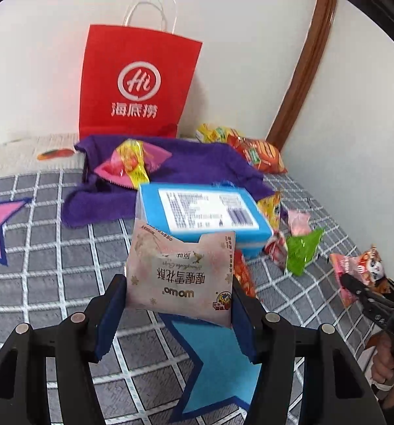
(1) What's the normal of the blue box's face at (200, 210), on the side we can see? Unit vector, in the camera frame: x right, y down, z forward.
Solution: [0.31, -0.70, -0.65]
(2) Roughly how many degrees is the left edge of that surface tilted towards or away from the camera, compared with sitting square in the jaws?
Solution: towards by 13 degrees
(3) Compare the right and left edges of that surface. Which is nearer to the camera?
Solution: left
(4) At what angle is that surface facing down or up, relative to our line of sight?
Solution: up by 48 degrees
